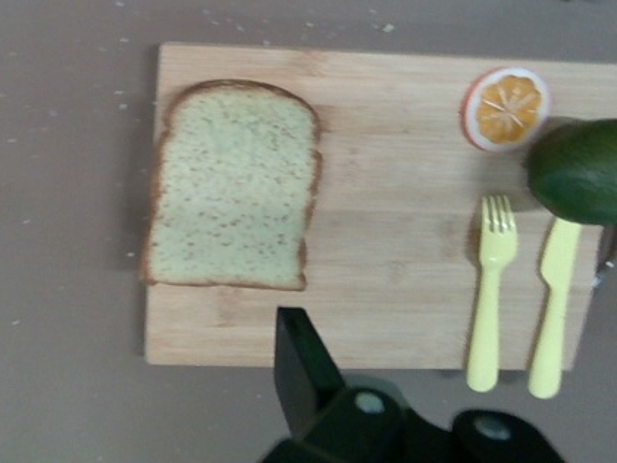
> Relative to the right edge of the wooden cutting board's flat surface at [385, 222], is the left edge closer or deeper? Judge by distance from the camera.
closer
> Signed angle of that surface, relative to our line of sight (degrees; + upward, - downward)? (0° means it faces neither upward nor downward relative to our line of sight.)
-26
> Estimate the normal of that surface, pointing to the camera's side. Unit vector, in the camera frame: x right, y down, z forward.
(0.26, 0.43, -0.87)
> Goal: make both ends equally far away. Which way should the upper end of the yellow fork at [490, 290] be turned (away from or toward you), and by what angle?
turn it away from me by 32 degrees
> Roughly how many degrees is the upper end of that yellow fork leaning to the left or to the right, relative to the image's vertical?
right by 6 degrees
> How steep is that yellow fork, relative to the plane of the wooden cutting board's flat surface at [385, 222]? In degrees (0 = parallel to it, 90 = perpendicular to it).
2 degrees
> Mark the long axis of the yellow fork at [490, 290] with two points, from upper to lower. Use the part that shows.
[500, 195] and [478, 391]
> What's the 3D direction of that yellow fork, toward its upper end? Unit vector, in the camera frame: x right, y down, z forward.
(0.03, -0.88, -0.48)
